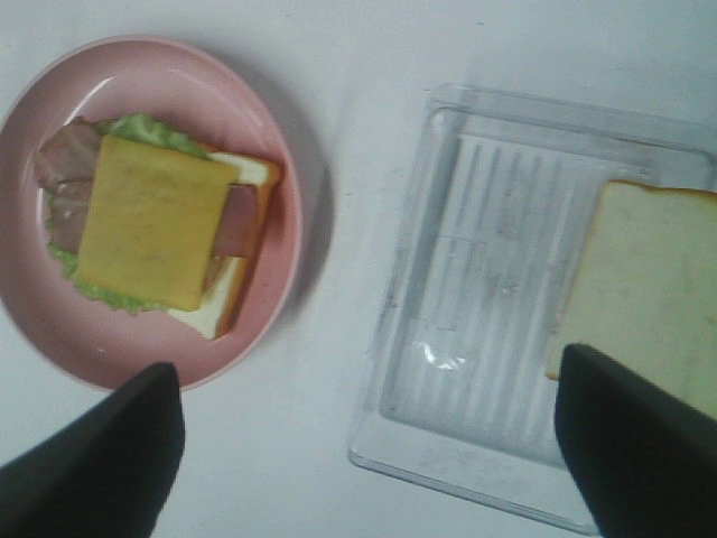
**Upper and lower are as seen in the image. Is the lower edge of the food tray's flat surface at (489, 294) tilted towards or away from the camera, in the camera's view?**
Away from the camera

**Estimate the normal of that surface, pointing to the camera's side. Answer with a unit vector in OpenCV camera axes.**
x=-0.20, y=0.13, z=-0.97

